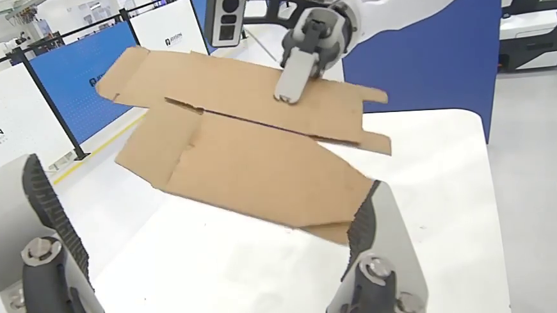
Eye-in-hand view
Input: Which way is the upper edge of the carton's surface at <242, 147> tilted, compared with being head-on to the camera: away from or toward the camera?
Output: away from the camera
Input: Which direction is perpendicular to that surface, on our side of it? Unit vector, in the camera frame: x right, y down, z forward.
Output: x=0.18, y=-0.64, z=-0.74
